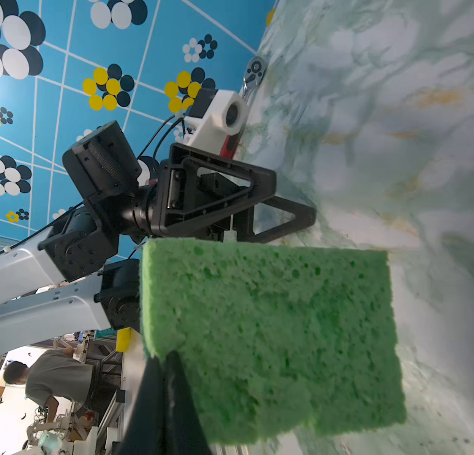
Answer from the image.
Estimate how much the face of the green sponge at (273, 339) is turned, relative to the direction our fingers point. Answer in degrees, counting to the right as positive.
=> 15
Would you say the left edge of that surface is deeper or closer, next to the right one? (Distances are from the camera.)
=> Closer.
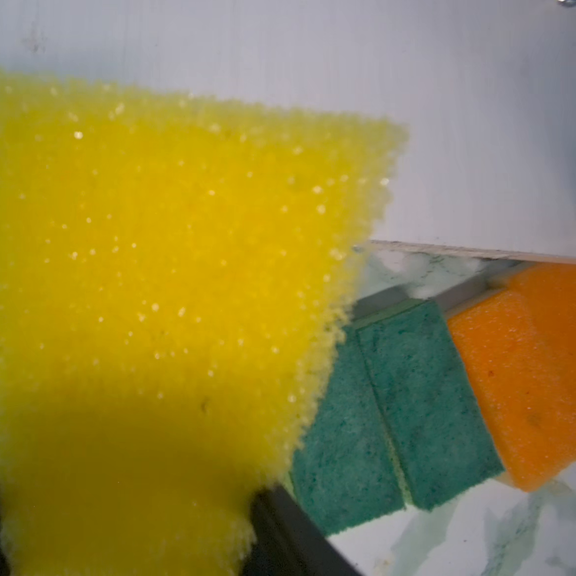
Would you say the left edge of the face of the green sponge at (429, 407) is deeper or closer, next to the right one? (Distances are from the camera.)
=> Closer.
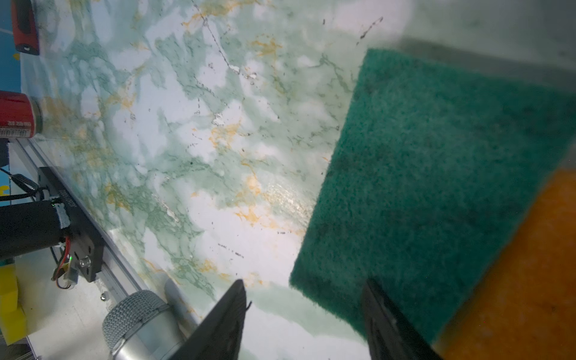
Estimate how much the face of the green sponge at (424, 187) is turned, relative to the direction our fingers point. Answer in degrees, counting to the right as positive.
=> -28
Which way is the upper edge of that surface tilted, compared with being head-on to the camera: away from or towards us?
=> Towards.
